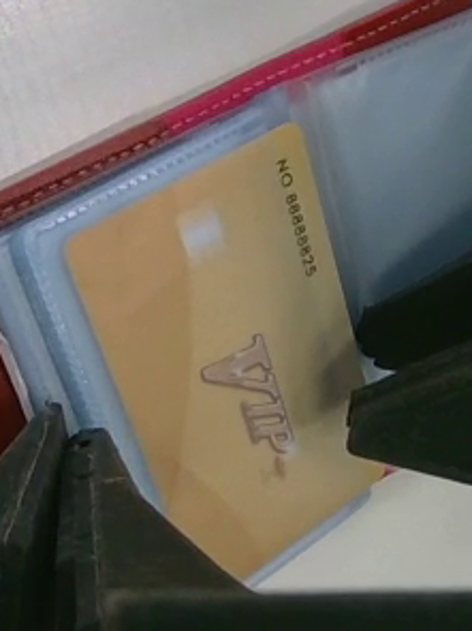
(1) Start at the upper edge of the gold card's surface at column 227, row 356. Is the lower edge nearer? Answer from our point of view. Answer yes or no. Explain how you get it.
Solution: Normal (right, down, forward): [0.58, 0.20, -0.79]
Result: No.
